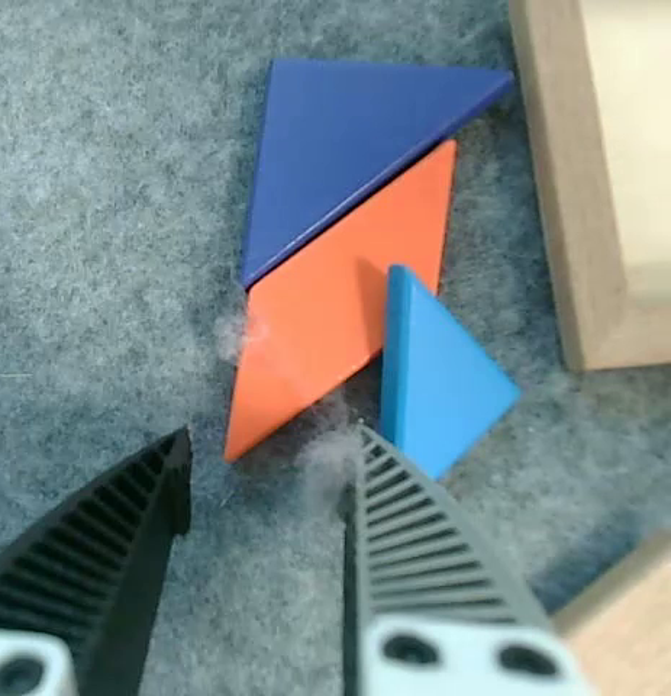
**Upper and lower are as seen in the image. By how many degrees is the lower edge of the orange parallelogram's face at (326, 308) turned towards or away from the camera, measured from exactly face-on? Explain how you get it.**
Normal (right, down, forward): (0.04, -0.07, -1.00)
Result: 7 degrees towards

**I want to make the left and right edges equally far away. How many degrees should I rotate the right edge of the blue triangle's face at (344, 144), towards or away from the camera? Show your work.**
Normal (right, down, forward): (0.00, -0.10, -0.99)
Result: 0 degrees

